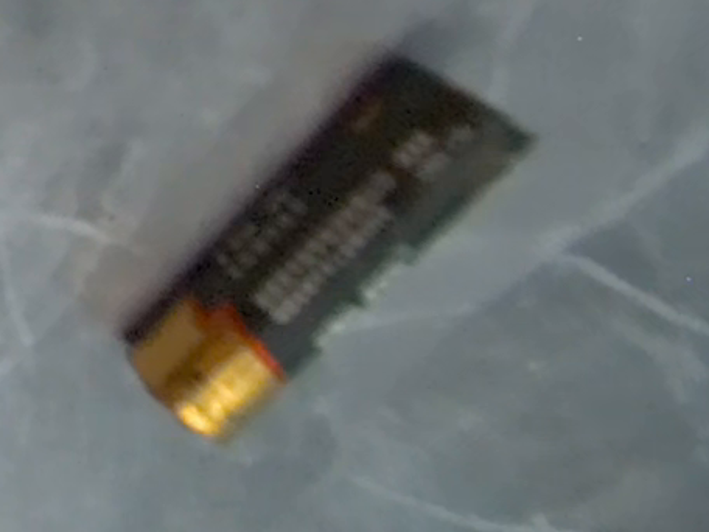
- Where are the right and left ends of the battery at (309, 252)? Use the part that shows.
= (468, 93) and (160, 400)
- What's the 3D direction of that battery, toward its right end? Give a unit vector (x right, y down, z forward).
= [0.64, -0.74, -0.19]
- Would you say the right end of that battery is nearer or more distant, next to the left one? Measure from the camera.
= nearer
